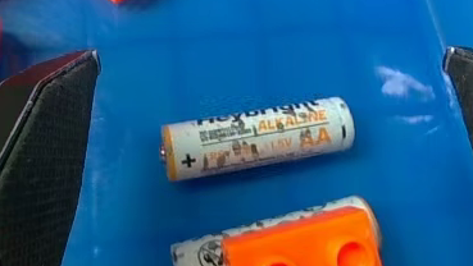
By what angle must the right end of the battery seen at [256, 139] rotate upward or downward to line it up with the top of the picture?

turn it down by 11 degrees

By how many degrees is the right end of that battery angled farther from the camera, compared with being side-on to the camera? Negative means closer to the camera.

17

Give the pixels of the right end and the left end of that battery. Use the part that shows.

[352, 121] and [161, 157]

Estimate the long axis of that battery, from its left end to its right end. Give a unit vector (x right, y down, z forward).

x=0.95, y=-0.18, z=0.25

